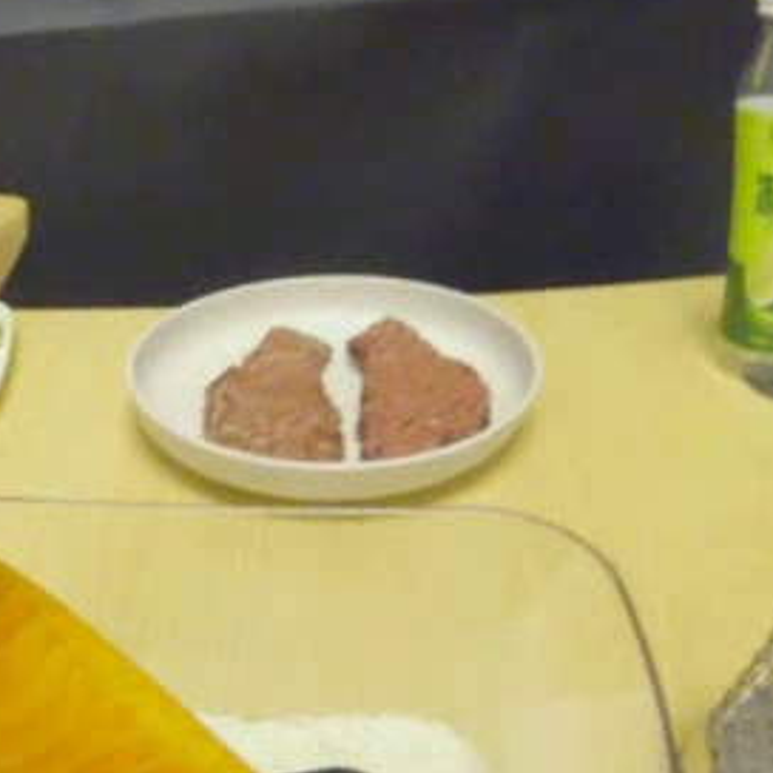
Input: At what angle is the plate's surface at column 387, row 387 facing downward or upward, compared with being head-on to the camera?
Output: Upward by 58°
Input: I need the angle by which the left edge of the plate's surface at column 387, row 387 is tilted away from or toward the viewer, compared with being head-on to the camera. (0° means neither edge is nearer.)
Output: Toward the viewer by 2°
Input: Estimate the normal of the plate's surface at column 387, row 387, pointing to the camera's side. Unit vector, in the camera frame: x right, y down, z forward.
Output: (0.02, -0.85, -0.53)
